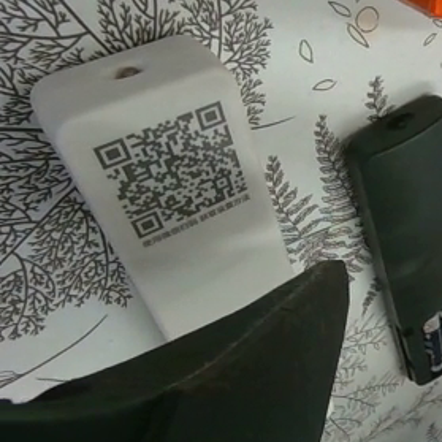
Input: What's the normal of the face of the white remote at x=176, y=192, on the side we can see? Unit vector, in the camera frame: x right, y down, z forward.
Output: [0.40, 0.55, -0.73]
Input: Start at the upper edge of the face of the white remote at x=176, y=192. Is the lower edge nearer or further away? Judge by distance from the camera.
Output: Further away.
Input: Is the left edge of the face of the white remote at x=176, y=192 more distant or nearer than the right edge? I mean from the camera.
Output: Nearer.
